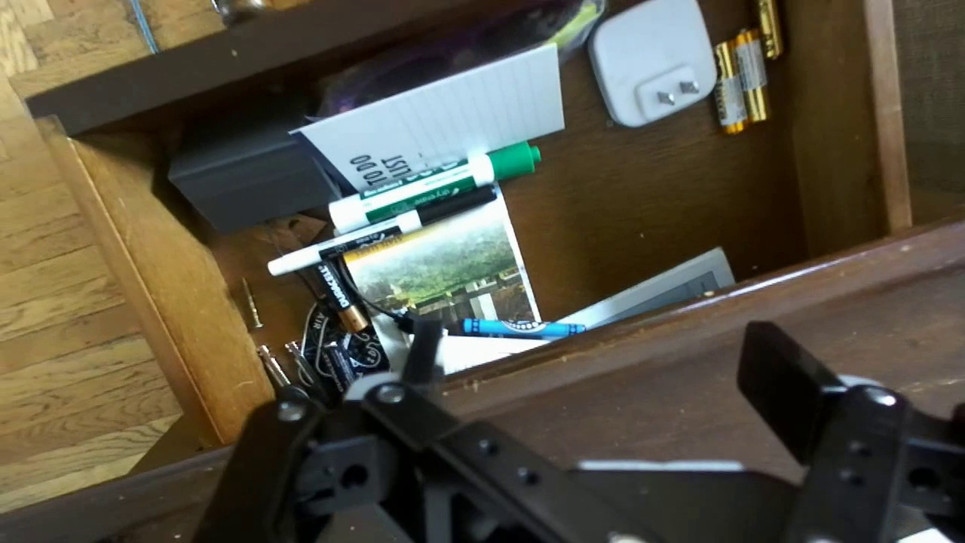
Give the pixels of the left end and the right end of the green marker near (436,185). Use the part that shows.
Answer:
(331,219) and (539,151)
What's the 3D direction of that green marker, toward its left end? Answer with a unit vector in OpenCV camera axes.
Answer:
(-0.95, 0.32, -0.04)
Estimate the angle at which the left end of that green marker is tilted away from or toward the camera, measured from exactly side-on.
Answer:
0 degrees
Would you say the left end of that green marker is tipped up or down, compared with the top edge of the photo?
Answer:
down
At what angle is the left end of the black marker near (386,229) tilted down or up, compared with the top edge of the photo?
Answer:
down by 19 degrees
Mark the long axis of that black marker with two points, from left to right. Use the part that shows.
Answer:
(268,269) and (496,191)
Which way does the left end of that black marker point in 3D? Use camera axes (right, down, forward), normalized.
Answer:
(-0.94, 0.33, -0.02)
